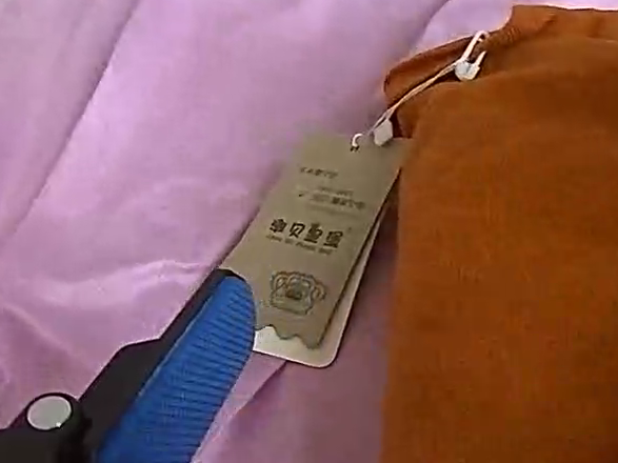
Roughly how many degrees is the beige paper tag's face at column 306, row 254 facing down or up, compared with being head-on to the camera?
up by 36 degrees

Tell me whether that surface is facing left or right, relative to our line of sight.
left

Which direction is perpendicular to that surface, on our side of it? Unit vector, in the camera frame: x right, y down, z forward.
[-0.39, -0.57, -0.72]

